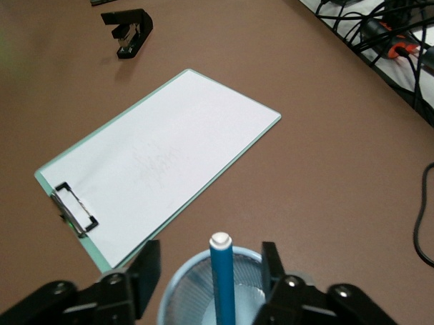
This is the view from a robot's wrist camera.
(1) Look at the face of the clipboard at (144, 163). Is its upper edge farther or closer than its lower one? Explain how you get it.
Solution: Normal (right, down, forward): x=-0.16, y=-0.61, z=-0.78
Result: farther
